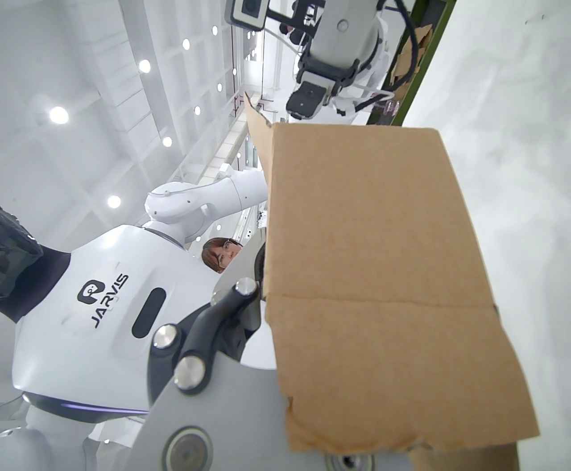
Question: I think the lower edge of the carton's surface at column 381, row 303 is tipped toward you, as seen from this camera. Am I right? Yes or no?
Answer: yes

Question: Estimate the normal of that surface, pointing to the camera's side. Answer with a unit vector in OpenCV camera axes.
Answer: x=0.05, y=-0.46, z=-0.89

